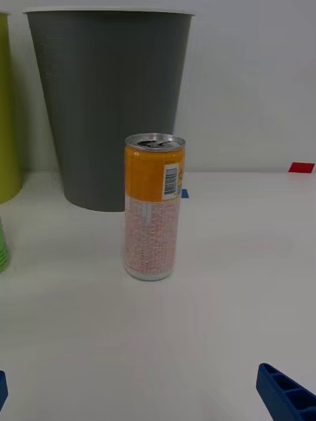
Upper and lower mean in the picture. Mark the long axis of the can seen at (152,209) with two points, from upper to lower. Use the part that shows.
(156,133) and (148,280)

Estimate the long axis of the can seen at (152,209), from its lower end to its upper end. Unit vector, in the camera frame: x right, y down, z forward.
(0.05, -0.90, -0.44)

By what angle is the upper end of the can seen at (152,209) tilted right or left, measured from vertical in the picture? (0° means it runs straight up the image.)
3 deg right.

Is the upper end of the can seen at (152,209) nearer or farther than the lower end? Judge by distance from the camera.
Nearer.

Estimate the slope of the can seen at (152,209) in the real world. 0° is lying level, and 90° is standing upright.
89 deg.

